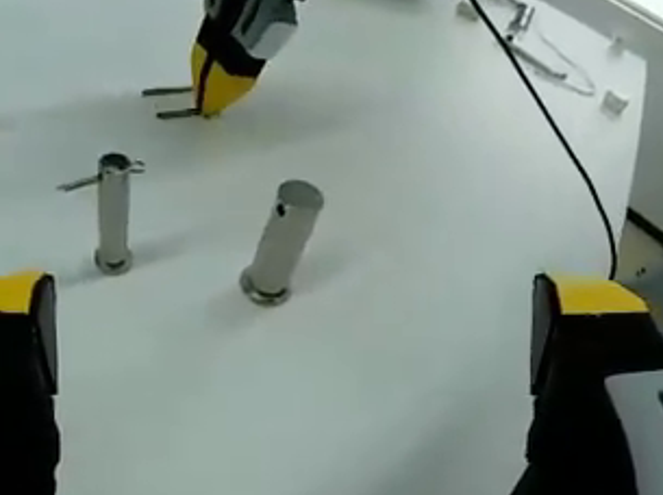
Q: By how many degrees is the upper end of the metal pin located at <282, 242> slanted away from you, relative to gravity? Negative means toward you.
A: 0
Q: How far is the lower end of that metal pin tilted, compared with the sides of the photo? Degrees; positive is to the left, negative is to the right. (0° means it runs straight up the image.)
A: 24
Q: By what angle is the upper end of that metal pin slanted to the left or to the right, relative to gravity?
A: right by 1°
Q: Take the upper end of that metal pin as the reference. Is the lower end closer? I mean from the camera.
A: no
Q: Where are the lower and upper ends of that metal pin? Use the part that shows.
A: <255, 302> and <307, 183>
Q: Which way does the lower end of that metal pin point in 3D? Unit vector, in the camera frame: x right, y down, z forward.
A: x=-0.34, y=0.65, z=0.68
